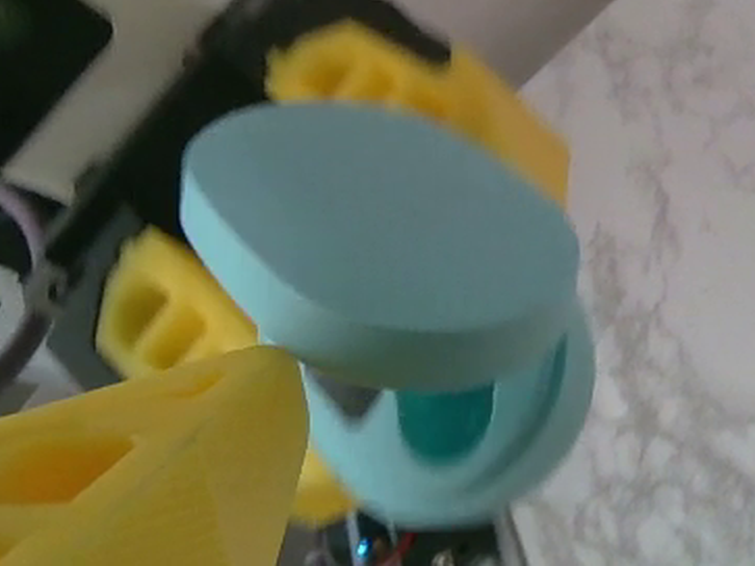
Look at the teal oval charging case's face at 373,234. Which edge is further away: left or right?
The right edge.
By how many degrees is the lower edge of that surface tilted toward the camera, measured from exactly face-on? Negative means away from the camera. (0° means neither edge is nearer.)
48
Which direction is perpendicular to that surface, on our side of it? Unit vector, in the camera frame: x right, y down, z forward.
x=0.13, y=-0.70, z=-0.70
